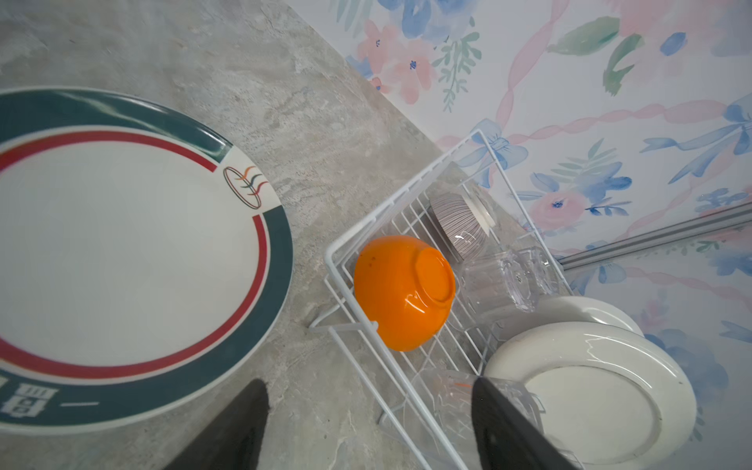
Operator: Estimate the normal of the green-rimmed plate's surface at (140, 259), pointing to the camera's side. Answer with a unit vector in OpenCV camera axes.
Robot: x=0.62, y=-0.38, z=-0.69
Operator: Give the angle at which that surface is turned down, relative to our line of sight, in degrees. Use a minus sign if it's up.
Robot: -18
